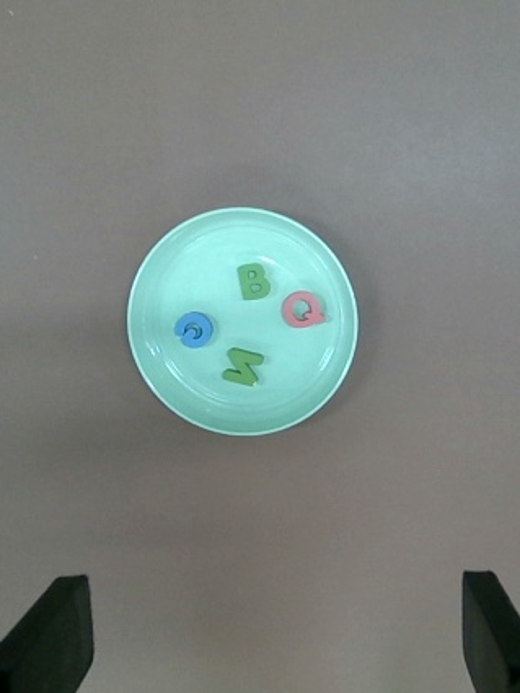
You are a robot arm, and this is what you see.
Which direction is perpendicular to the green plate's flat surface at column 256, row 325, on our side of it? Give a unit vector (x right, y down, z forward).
[-0.10, 0.18, -0.98]

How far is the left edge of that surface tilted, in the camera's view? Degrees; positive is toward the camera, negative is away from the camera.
-6

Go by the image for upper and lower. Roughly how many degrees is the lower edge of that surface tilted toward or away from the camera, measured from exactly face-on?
away from the camera by 8 deg

